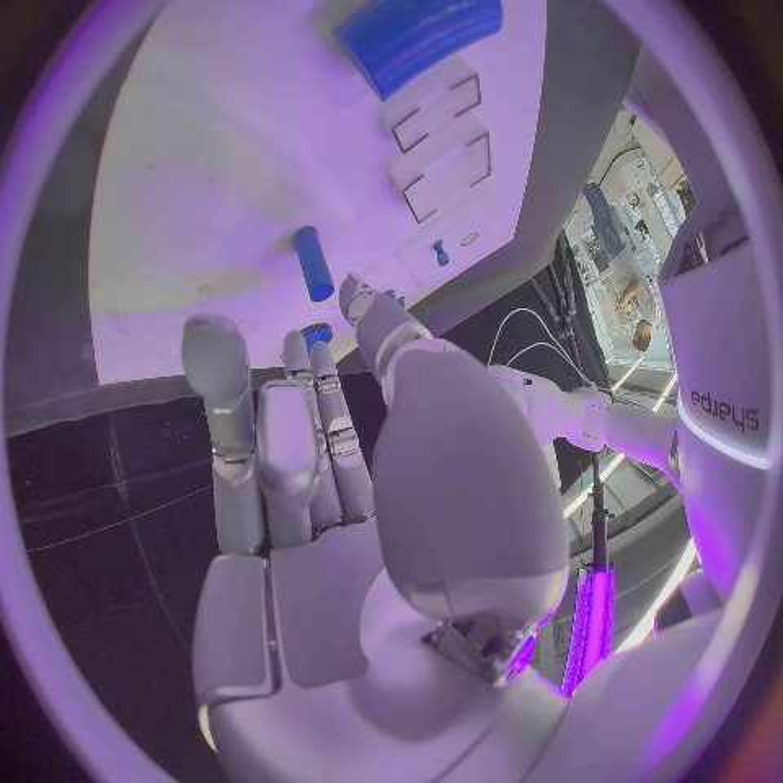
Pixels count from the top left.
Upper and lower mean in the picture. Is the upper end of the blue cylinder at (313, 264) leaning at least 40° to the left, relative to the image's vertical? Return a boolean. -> False
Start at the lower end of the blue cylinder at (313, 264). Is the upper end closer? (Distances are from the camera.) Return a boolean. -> False
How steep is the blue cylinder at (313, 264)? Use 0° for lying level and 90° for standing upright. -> 86°.
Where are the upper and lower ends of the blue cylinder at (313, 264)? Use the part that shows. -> (302, 228) and (325, 299)
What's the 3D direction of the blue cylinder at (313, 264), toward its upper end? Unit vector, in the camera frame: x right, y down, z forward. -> [-0.42, -0.90, 0.13]
